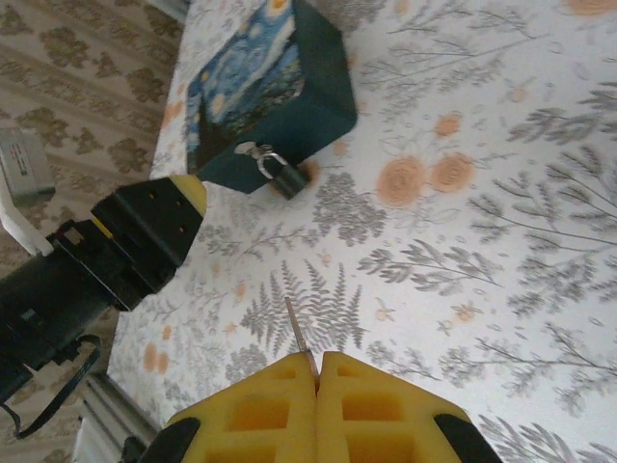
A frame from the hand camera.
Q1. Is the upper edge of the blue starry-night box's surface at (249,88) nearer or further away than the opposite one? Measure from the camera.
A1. further away

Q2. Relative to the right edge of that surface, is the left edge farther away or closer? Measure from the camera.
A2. farther away

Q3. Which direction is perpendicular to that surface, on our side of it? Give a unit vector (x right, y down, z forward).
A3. (-0.69, -0.18, -0.70)

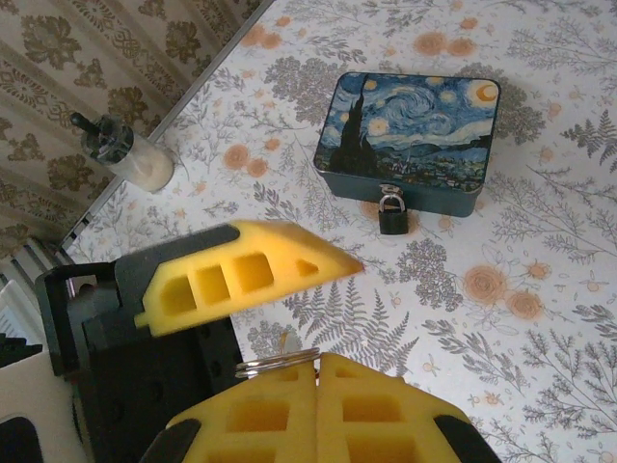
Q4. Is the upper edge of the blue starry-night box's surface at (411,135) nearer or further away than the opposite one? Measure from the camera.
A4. further away

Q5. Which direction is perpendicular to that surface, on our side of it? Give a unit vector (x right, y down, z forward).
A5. (-0.29, -0.30, -0.91)

